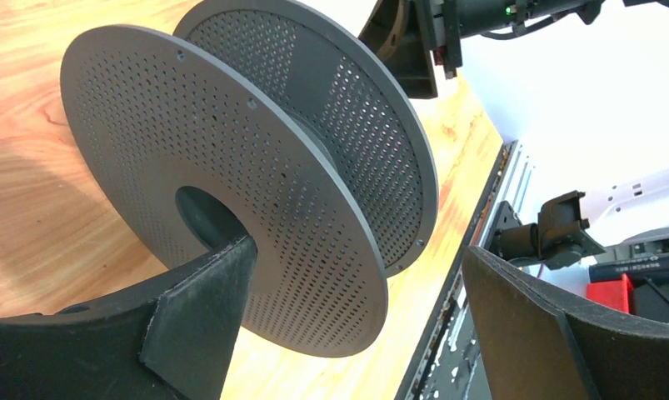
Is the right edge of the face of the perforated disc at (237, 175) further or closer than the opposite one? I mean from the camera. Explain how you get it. Normal (right, down, forward): (-0.51, 0.53, -0.68)
Result: Closer.
